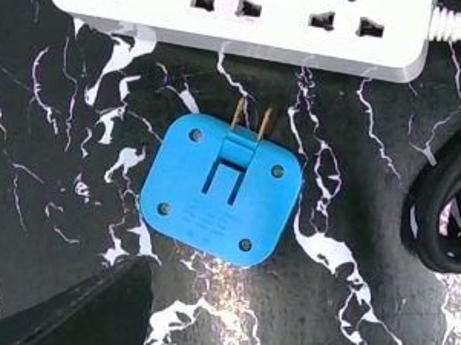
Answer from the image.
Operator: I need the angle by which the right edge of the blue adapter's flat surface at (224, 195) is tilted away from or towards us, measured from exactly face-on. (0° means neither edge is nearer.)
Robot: 10 deg towards
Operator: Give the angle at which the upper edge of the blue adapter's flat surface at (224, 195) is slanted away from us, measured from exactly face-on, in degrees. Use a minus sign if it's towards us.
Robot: -2
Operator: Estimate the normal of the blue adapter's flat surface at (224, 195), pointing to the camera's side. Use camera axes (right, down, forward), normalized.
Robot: x=-0.16, y=0.00, z=-0.99
